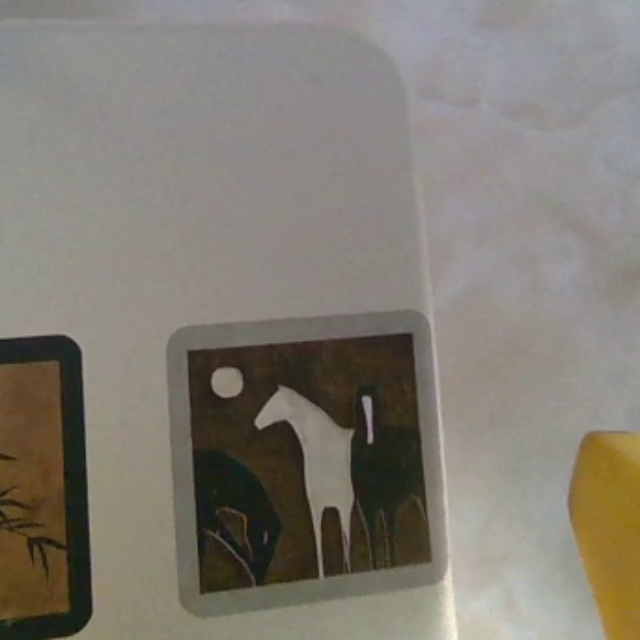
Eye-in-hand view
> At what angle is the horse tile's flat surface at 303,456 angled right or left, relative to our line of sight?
Right by 15°
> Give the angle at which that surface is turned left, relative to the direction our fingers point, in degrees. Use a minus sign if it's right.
-13
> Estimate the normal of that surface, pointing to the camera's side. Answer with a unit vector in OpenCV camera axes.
[0.27, 0.05, -0.96]
